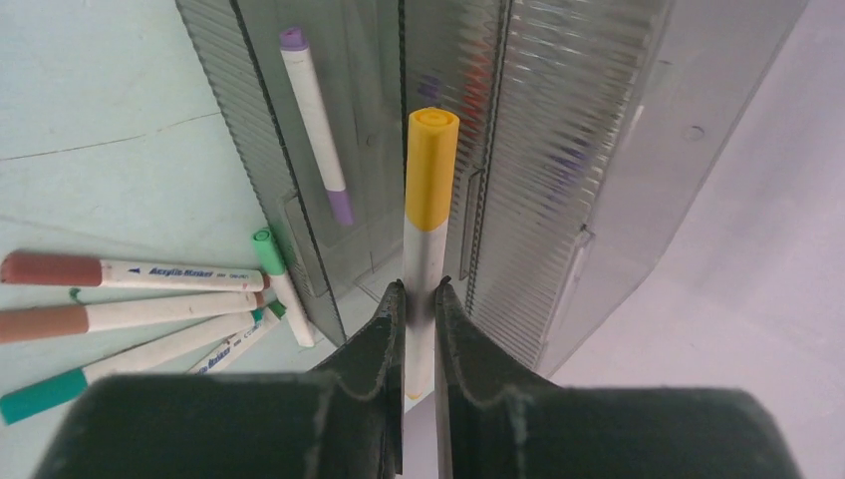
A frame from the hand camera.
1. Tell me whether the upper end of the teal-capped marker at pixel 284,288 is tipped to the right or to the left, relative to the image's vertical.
to the left
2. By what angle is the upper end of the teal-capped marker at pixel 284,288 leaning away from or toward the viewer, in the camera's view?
49 degrees toward the viewer
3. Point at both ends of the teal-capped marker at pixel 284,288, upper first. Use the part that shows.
258,230 and 310,347
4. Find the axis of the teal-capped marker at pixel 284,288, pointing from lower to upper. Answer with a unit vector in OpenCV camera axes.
[-0.04, -0.69, -0.72]
